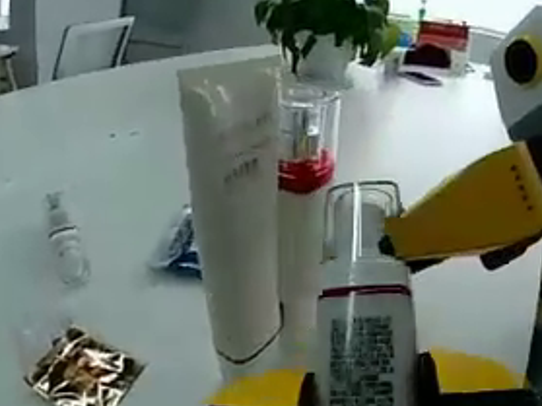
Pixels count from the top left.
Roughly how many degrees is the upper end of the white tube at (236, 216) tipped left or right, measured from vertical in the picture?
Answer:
Left by 4 degrees.
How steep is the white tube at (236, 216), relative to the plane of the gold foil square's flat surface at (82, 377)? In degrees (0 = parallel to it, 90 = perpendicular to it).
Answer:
84 degrees.
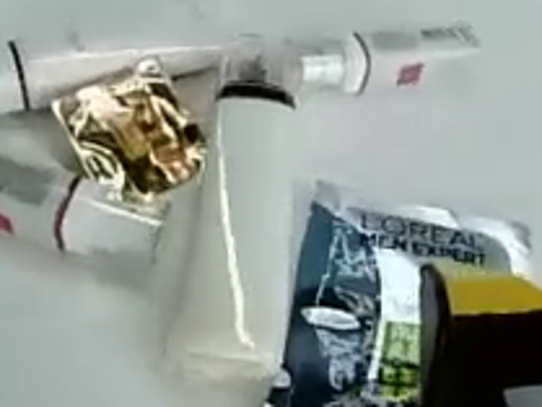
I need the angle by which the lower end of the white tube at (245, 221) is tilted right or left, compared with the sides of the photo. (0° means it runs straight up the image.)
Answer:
Left by 6 degrees.
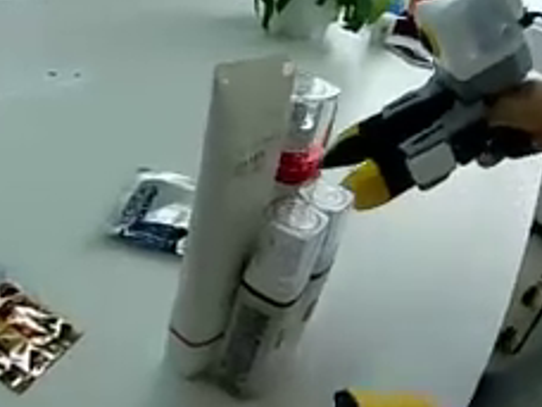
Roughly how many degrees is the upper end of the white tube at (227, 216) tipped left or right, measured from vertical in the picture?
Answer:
Right by 14 degrees.
